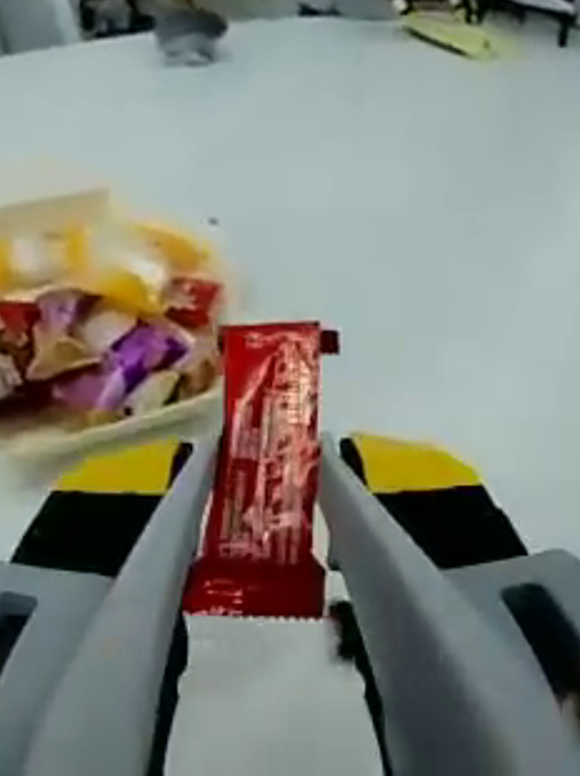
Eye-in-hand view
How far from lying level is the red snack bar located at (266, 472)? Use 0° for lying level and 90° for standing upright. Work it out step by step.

Ends: lower (252, 623); upper (279, 318)
Axis, upper to lower (right, down, forward): (-0.05, 0.92, -0.39)
Up: (0.14, -0.63, -0.76)
Result: 17°

